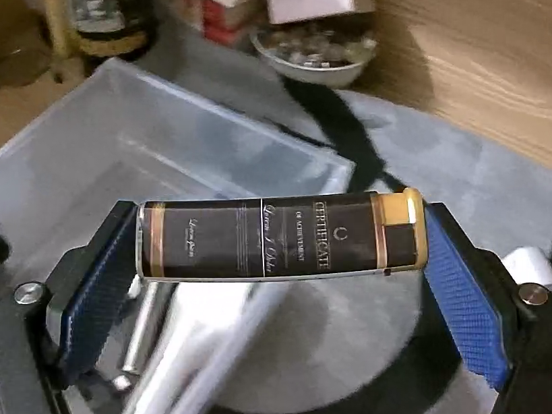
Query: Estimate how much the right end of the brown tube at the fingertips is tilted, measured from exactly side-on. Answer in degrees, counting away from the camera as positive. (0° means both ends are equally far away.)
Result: 2
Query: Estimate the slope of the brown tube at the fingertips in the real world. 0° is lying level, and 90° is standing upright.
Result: 4°.
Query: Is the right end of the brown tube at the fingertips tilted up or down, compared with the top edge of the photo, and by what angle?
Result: 2° up.
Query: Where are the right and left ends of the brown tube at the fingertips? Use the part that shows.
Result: [426, 229] and [136, 240]
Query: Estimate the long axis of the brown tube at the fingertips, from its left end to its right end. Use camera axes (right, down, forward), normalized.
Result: [1.00, -0.03, 0.01]
